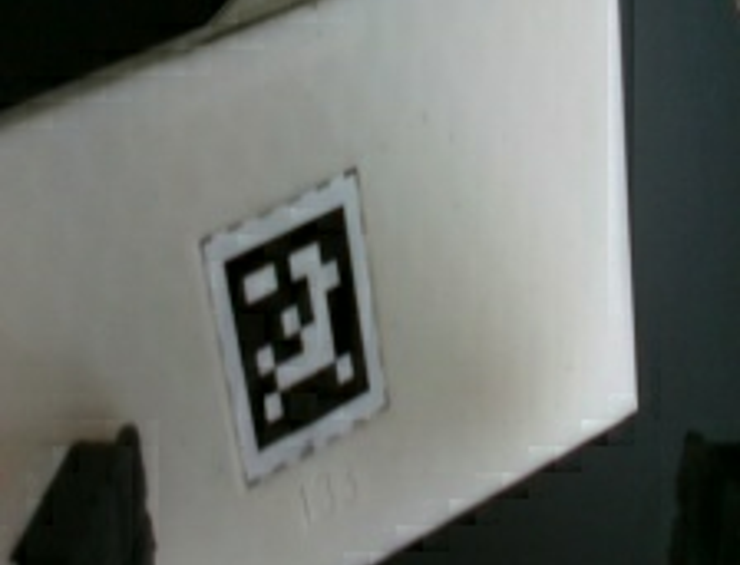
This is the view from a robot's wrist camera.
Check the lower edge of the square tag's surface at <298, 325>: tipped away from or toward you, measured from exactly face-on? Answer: Away.
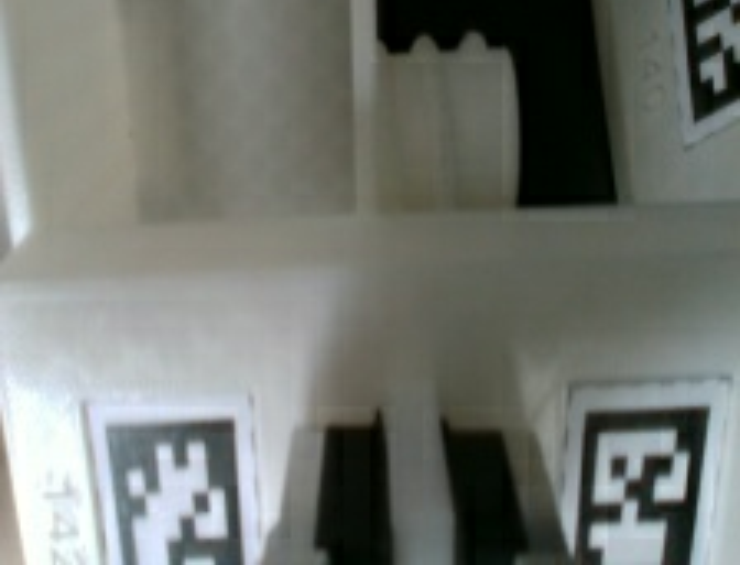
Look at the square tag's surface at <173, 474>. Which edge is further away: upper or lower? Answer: Lower.
